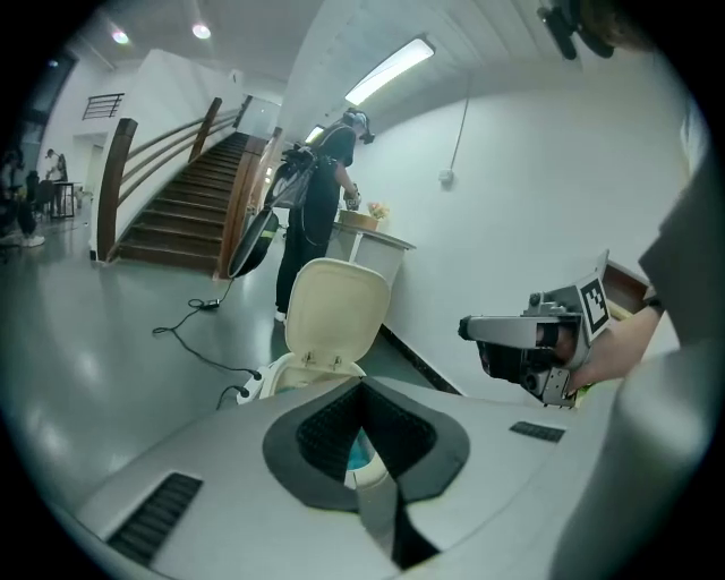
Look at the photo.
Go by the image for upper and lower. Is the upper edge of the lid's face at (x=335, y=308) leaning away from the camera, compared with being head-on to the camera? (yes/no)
No

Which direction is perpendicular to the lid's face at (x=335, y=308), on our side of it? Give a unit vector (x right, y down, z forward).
x=0.18, y=0.36, z=-0.91

